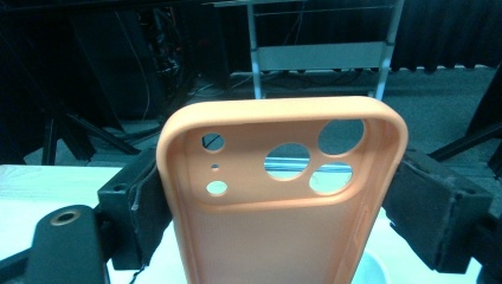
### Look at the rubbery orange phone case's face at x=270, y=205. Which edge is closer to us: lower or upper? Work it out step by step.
Normal (right, down, forward): x=0.06, y=0.43, z=-0.90
Result: Upper.

